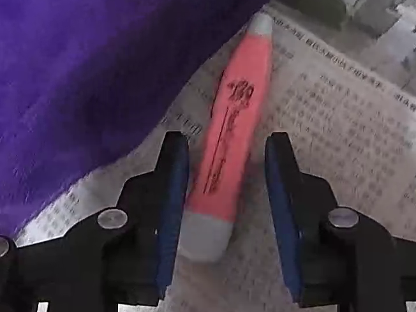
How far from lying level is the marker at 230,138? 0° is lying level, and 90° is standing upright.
2 degrees.
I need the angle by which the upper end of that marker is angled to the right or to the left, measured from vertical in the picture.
Right by 14 degrees.
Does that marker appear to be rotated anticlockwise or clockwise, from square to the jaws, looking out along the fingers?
Clockwise.
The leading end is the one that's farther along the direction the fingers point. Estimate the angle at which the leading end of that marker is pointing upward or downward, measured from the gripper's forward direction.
Up by 47 degrees.
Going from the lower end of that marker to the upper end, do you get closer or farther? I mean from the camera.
Farther.
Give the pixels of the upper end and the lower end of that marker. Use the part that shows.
261,13 and 198,261
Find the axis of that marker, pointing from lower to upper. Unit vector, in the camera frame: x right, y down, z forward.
[0.25, -0.95, 0.18]
